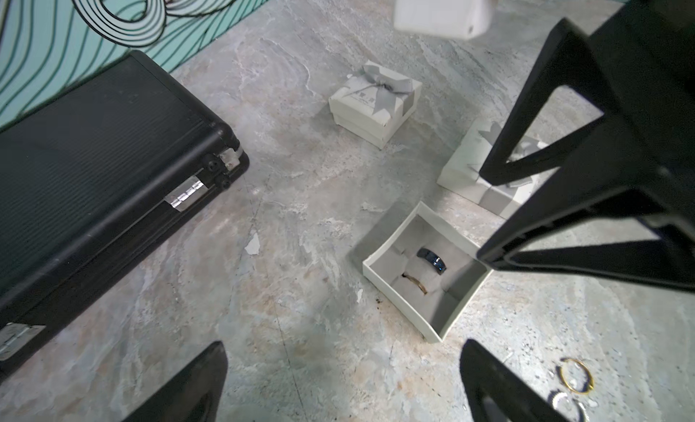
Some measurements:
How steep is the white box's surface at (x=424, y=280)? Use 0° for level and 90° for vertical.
7°
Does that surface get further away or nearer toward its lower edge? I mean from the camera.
Nearer
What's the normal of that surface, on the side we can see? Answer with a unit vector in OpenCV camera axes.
x=-0.06, y=-0.57, z=-0.82
